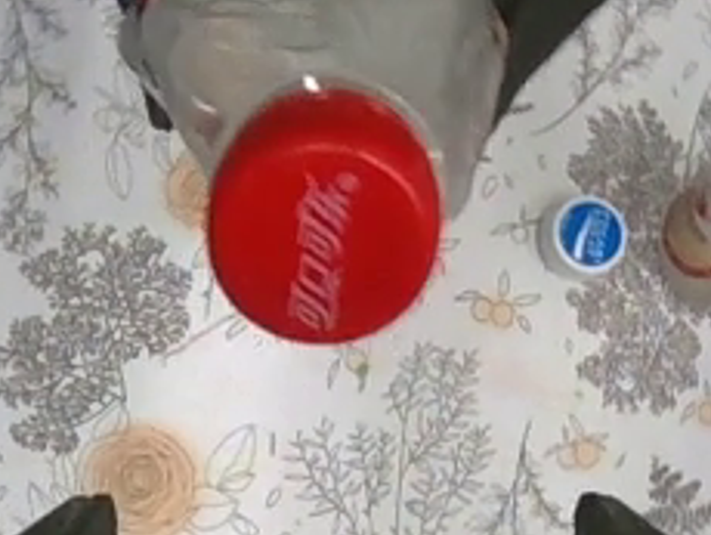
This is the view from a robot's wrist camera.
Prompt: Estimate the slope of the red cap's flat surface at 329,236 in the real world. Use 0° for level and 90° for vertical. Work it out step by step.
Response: Normal (right, down, forward): x=-0.03, y=0.31, z=-0.95
Up: x=0.20, y=-0.18, z=-0.96
Result: 32 degrees

